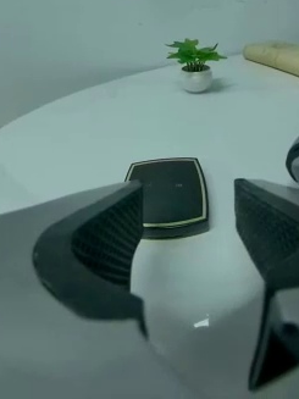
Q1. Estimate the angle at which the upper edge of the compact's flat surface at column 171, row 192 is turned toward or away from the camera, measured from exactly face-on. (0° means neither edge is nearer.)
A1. 36 degrees away from the camera

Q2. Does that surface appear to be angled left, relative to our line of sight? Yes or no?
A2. yes

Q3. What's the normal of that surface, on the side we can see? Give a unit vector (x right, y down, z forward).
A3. (-0.19, -0.55, -0.81)

